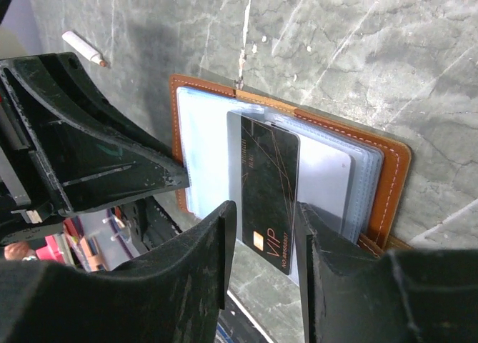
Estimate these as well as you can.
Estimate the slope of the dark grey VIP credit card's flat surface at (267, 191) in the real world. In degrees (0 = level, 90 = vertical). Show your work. Normal (right, down, forward): (-0.77, 0.31, -0.55)
Up: (-0.78, 0.29, -0.56)
Result: 1 deg
